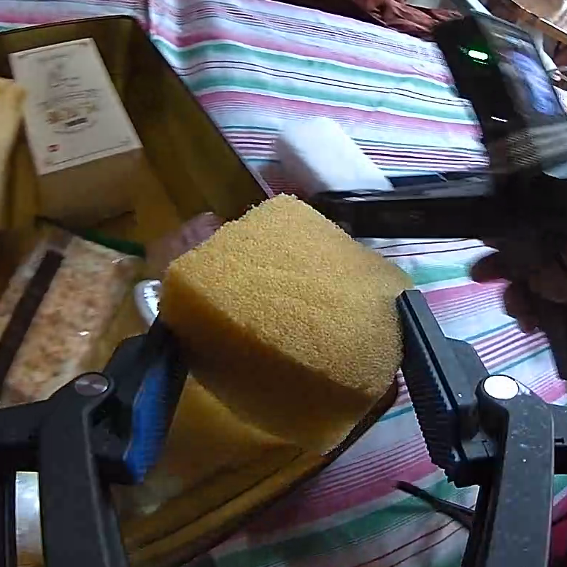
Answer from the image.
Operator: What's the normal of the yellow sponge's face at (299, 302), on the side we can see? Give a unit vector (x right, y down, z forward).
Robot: (0.35, -0.63, -0.69)
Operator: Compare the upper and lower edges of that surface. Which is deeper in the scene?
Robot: Upper.
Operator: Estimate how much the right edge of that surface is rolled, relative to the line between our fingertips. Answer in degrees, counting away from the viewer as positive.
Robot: 21
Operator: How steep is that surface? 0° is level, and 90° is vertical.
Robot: 13 deg.
